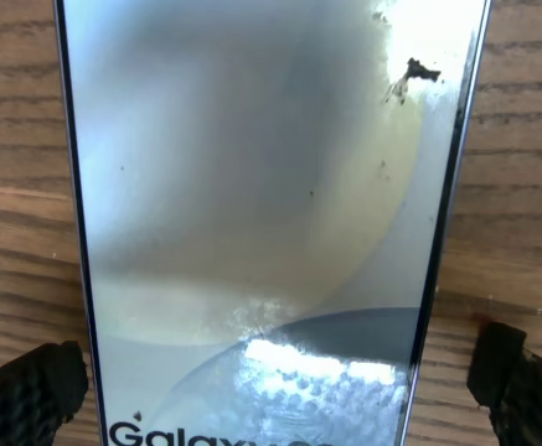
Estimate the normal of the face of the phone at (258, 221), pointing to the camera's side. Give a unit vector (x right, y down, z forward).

x=-0.05, y=0.32, z=-0.95

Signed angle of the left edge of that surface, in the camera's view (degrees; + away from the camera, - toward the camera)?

5

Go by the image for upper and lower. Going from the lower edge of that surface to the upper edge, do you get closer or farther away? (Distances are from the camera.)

closer

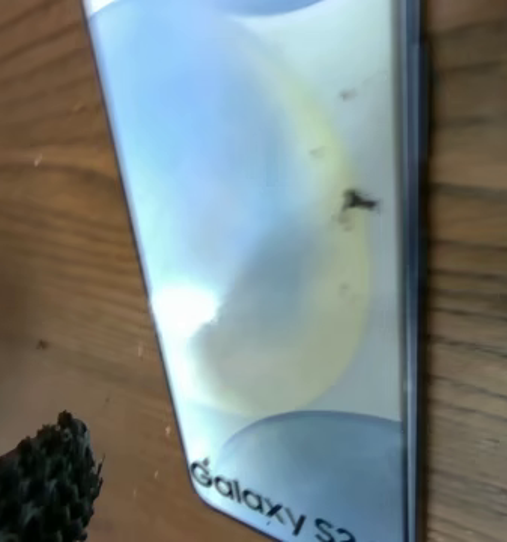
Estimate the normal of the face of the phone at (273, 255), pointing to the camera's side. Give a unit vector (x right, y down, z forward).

x=-0.60, y=0.37, z=-0.71

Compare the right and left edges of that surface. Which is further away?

the left edge

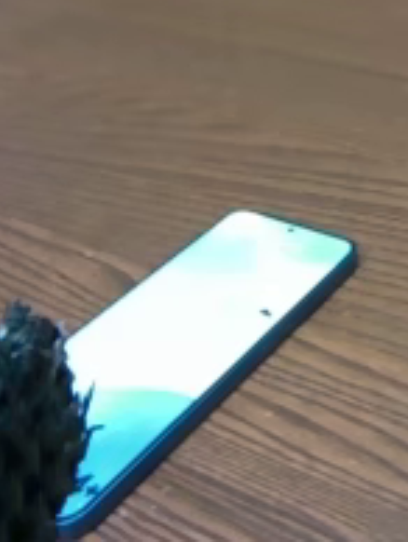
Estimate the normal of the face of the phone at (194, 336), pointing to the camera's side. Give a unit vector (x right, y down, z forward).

x=-0.22, y=-0.79, z=-0.57

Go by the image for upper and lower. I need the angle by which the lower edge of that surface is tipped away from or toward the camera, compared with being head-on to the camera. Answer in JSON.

{"direction": "toward", "degrees": 50}

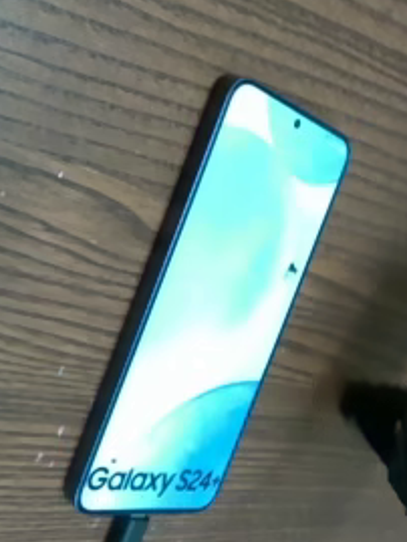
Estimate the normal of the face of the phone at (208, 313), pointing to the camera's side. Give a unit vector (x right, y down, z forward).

x=0.68, y=0.30, z=-0.67

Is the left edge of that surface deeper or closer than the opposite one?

closer

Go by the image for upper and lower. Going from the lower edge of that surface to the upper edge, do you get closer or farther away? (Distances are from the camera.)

closer

